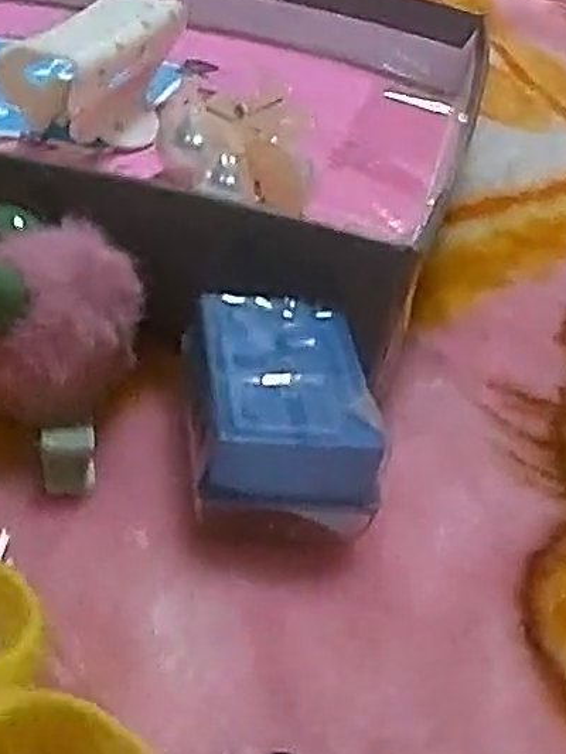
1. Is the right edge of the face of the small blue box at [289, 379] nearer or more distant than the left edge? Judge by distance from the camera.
more distant
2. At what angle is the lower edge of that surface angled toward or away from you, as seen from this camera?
48° toward
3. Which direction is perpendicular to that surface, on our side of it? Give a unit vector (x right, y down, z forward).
[0.16, -0.74, -0.66]
